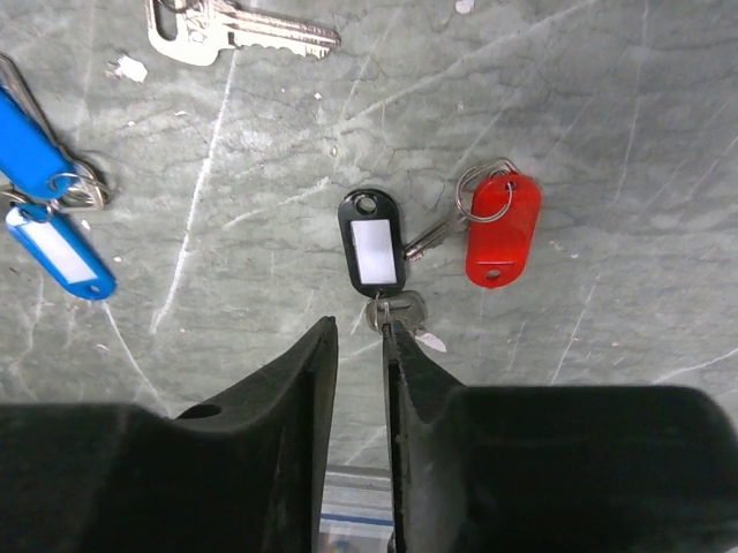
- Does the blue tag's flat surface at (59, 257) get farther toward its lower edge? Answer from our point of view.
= Yes.
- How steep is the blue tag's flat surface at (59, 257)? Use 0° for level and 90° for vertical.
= 3°.
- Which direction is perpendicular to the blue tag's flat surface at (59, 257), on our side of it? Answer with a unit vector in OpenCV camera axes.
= (-0.03, 0.66, -0.75)
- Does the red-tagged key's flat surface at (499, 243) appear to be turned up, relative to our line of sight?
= No.
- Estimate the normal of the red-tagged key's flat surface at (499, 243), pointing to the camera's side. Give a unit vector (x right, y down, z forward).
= (-0.07, 0.66, -0.75)
